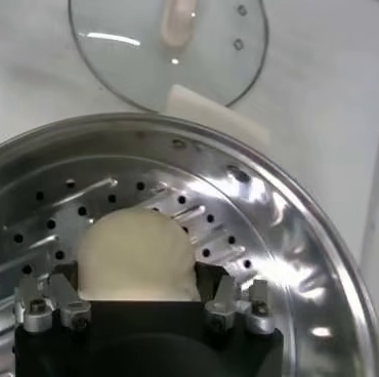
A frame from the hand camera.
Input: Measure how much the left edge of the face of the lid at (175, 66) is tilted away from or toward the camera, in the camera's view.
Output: 20° toward the camera
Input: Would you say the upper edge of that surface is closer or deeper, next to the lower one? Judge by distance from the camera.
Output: deeper
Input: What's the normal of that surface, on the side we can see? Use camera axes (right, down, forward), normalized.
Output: x=0.35, y=-0.15, z=-0.93
